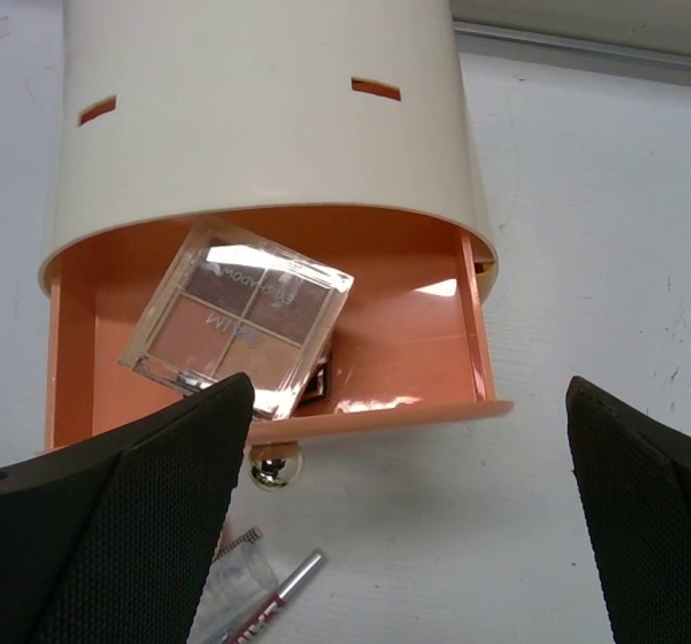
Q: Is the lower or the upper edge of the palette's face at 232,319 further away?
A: Upper
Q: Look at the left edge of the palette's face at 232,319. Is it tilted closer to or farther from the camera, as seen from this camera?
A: Farther
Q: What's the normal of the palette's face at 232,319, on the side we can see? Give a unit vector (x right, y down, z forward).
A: (-0.12, -0.21, -0.97)
